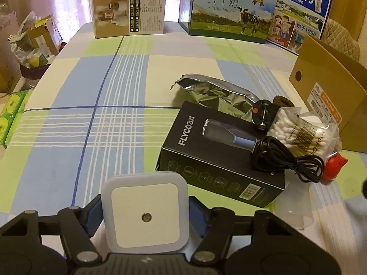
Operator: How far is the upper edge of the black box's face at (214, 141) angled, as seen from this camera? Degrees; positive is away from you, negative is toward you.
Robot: 41
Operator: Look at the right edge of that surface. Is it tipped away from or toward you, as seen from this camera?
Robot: away from me
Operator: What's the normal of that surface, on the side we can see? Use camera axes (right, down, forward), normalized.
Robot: (0.14, -0.66, -0.74)
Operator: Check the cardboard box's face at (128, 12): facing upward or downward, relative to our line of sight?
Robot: downward
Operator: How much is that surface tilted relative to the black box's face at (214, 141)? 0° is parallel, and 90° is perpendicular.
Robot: 90°
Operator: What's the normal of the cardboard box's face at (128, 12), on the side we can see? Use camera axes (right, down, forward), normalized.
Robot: (0.32, 0.73, -0.60)
